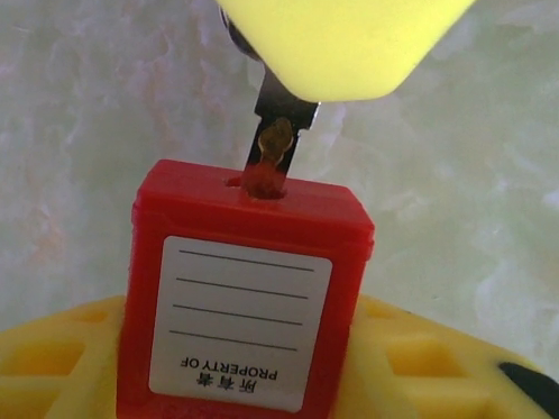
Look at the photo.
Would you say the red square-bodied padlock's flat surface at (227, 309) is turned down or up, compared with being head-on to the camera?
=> down
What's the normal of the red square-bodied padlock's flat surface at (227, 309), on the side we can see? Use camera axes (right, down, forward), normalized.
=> x=0.08, y=0.35, z=-0.93
